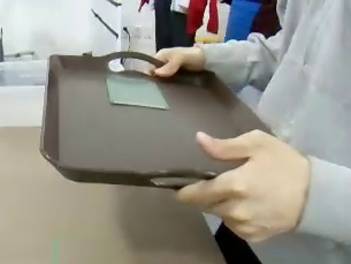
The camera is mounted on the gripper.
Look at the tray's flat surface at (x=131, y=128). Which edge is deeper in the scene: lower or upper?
upper
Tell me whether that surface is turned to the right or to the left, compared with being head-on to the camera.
right
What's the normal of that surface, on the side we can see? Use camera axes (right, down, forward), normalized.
x=0.20, y=-0.88, z=-0.42
